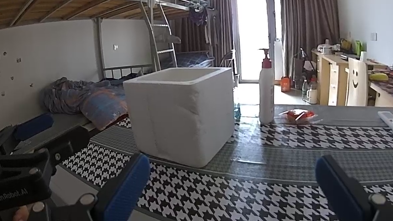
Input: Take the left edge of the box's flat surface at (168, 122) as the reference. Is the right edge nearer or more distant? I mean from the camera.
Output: Nearer
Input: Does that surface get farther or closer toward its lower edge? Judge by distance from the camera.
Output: Farther
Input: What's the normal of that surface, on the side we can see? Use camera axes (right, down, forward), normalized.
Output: (-0.49, 0.34, -0.80)
